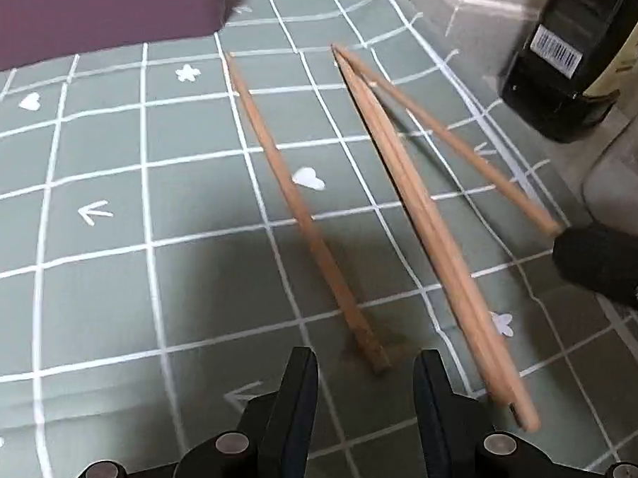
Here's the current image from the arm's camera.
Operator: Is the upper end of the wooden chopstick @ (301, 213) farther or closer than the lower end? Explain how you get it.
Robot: Ends: upper (225, 54); lower (382, 372)
Axis, lower to upper (right, down, forward): [-0.39, -0.77, 0.51]
Result: Farther
